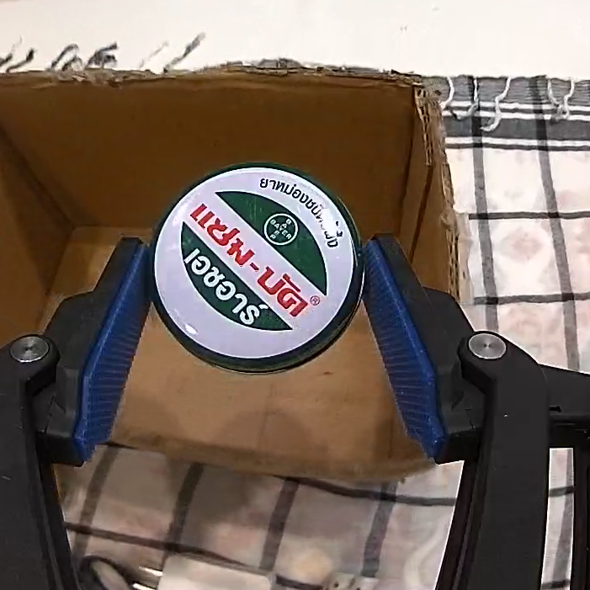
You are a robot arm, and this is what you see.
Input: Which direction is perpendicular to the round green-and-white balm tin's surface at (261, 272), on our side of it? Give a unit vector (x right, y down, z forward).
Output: (-0.03, -0.18, -0.98)
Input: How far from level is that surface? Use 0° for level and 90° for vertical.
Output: 12 degrees
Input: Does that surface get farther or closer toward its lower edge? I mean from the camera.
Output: closer
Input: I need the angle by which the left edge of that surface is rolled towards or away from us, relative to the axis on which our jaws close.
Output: 6 degrees away from us
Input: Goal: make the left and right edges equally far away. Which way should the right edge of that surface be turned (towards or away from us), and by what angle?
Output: turn it 5 degrees away from us
